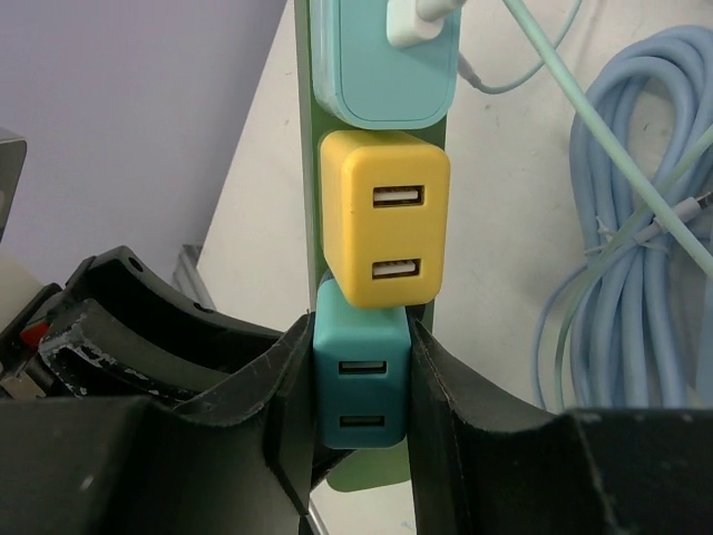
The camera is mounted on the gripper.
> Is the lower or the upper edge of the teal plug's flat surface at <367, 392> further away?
lower
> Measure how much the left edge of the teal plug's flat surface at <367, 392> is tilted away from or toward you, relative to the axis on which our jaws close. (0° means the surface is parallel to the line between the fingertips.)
0 degrees
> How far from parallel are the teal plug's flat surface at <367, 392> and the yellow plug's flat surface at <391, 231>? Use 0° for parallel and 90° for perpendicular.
5 degrees
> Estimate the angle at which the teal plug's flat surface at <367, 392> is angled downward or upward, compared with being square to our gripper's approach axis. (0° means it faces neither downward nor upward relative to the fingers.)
up by 35 degrees
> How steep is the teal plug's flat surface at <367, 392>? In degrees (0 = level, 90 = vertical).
50 degrees
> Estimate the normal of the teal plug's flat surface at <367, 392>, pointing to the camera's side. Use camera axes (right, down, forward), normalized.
(-0.01, 0.25, -0.97)
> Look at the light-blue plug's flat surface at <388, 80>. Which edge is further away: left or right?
right
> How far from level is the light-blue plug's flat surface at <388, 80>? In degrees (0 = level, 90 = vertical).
56 degrees
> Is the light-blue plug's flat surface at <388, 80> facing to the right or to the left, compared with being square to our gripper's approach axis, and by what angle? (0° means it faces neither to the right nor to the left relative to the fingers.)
right by 6 degrees
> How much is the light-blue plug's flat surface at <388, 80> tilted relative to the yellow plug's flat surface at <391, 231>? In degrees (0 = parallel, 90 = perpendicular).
2 degrees
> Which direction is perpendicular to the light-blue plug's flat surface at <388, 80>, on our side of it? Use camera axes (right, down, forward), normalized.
(0.07, 0.31, -0.95)
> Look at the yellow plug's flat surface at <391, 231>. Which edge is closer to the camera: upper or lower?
upper
